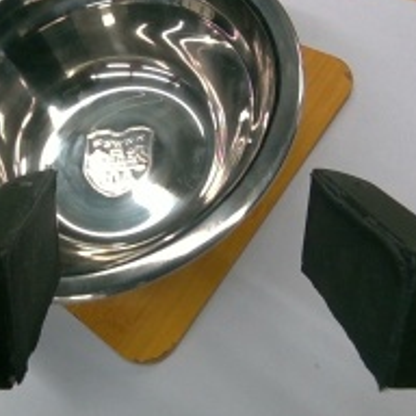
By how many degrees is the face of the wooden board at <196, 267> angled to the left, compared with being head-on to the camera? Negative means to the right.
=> 8
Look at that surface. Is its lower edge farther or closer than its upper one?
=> Closer.
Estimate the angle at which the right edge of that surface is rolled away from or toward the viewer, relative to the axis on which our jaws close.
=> 14° toward.
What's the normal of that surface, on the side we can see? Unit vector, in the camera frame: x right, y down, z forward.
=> x=-0.11, y=-0.39, z=-0.92
